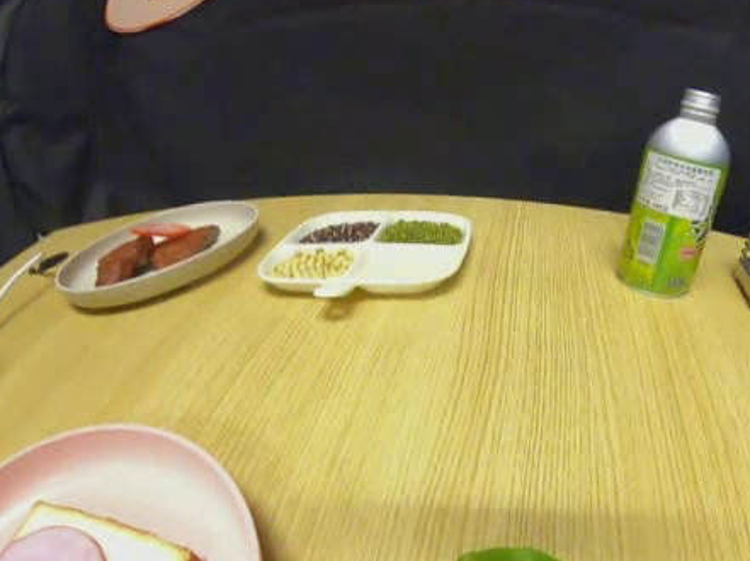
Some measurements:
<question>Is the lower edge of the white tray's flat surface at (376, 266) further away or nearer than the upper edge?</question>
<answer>Nearer.</answer>
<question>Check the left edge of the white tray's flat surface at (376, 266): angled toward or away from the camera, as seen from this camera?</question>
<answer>Away.</answer>
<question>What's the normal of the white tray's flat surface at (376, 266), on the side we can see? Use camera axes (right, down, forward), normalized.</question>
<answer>x=-0.10, y=-0.88, z=-0.46</answer>
